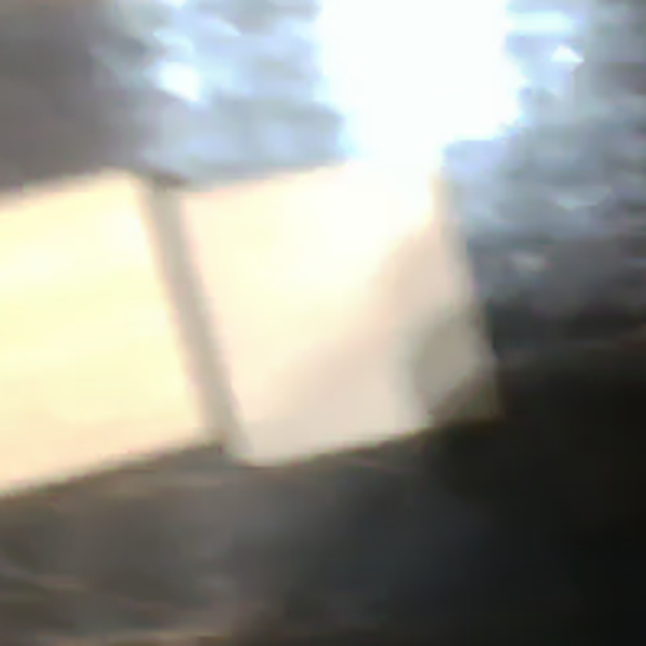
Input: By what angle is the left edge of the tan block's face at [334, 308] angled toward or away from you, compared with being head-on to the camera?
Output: 4° away from me
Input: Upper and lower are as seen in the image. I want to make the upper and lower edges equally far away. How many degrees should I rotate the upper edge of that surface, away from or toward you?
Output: turn it 6° away from me
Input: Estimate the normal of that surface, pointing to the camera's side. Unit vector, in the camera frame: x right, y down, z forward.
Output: x=-0.08, y=0.11, z=-0.99
